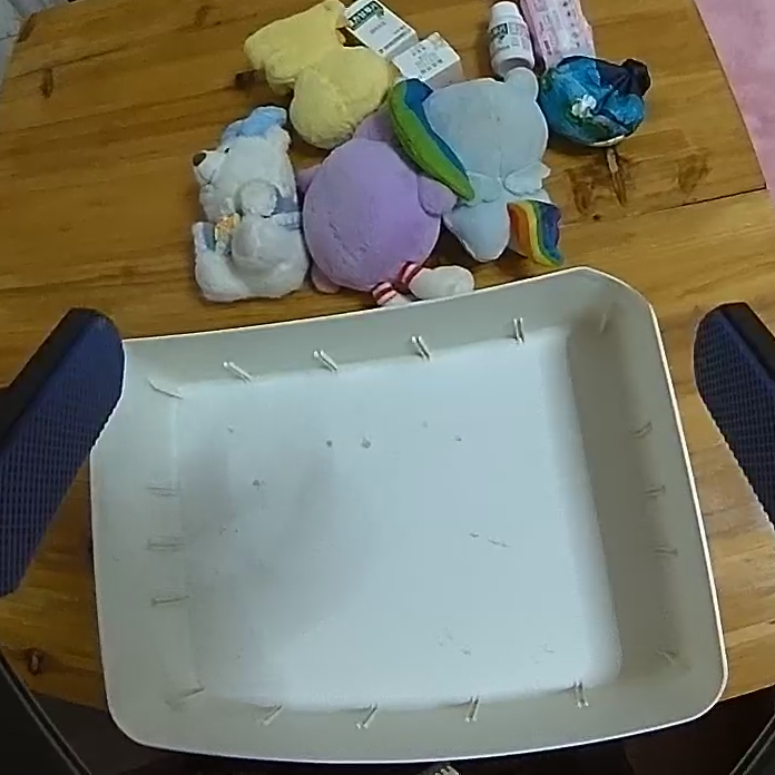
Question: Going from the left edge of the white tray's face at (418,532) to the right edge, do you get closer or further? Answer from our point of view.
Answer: closer

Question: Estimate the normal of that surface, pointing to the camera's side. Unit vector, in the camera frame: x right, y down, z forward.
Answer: (-0.21, -0.17, -0.96)

